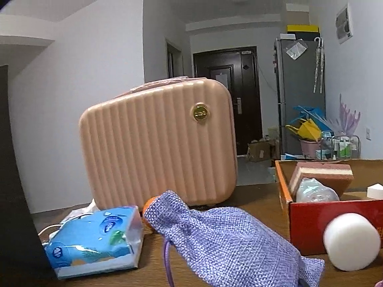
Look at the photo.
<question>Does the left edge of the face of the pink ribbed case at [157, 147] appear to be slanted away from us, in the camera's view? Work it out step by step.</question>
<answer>Normal (right, down, forward): [-0.19, 0.13, -0.97]
Result: Yes.</answer>
